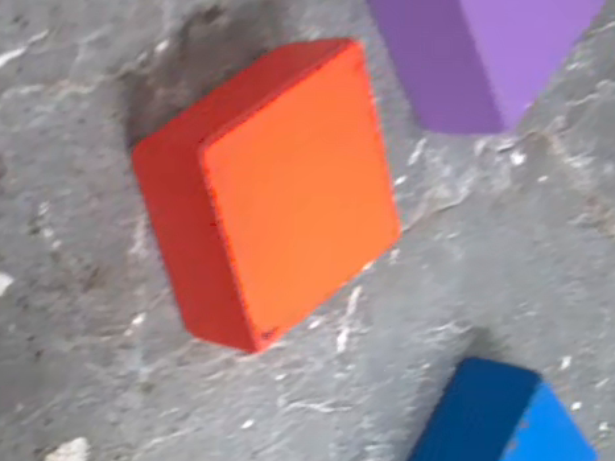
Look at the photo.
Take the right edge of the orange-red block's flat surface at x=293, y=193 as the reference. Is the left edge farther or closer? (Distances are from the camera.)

closer

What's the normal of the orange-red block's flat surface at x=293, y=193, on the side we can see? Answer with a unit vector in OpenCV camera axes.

(0.75, 0.11, -0.66)

